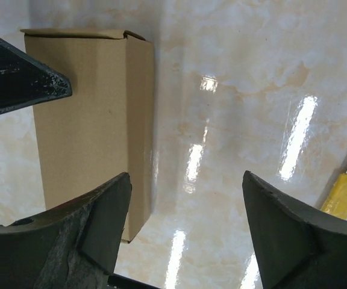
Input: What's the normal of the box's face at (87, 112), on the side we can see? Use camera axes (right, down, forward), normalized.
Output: [-0.28, 0.26, -0.93]
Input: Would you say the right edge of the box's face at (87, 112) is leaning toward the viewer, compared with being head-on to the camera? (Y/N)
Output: Y
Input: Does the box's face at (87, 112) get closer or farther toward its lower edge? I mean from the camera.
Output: farther
